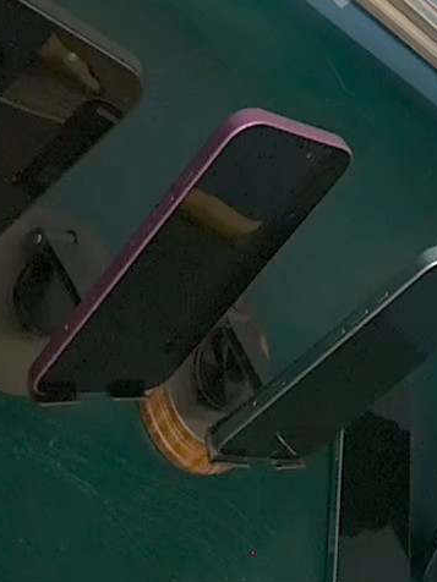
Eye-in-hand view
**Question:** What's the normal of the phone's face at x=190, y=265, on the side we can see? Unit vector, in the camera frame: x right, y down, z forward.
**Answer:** x=0.39, y=0.77, z=-0.50

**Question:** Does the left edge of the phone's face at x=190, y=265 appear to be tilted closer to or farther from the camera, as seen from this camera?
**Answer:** closer

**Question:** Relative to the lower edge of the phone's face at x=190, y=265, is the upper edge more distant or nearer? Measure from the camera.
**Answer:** nearer

